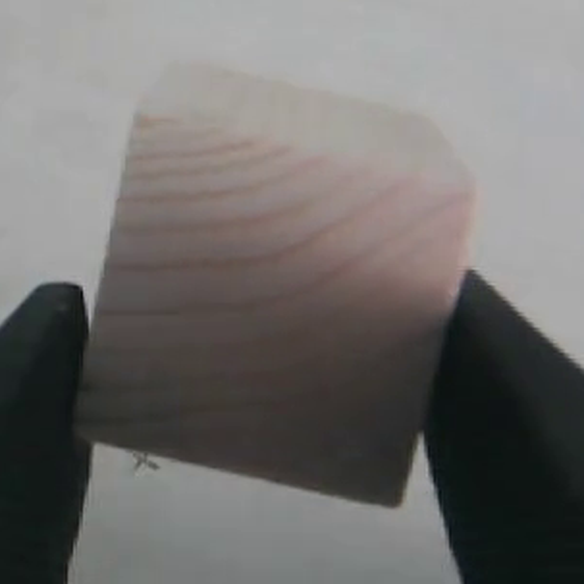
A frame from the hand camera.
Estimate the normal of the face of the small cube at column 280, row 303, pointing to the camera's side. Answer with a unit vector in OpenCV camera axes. (0.00, 0.28, -0.96)
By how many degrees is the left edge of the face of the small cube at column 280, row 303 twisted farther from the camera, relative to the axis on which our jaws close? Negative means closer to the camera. 4
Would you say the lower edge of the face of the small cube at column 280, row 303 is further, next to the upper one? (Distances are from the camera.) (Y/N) Y
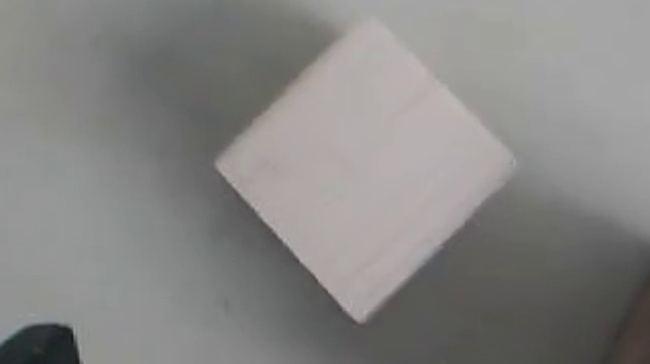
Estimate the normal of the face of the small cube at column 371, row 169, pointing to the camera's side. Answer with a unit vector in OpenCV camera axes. (-0.07, -0.03, -1.00)
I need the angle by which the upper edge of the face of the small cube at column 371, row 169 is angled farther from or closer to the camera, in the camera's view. 3 deg farther
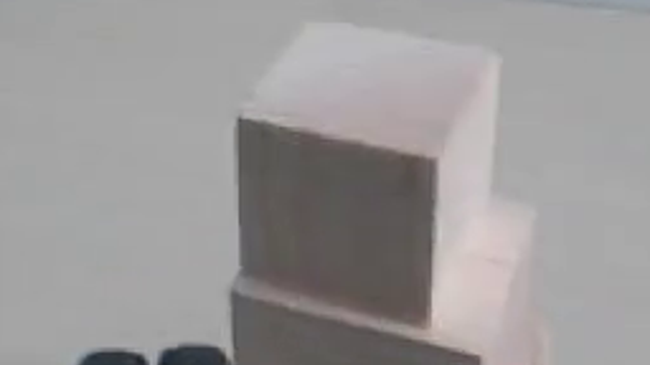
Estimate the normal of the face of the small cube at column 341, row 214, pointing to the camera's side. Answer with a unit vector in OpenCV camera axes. (-0.32, 0.57, -0.76)
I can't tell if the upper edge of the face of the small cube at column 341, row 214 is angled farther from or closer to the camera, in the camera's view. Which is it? Closer
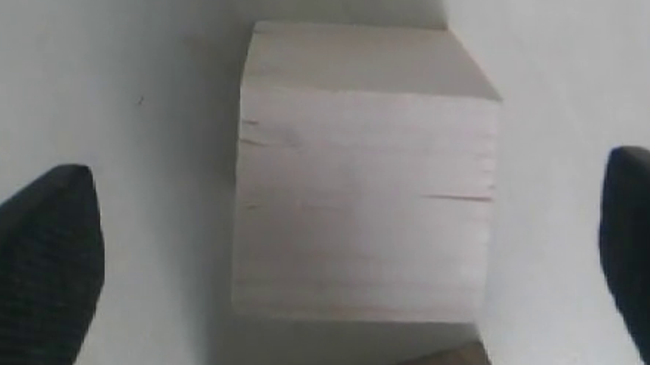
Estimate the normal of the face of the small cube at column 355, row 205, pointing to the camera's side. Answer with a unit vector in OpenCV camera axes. (0.06, 0.42, -0.91)
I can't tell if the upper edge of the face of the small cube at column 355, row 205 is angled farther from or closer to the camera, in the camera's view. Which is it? Closer
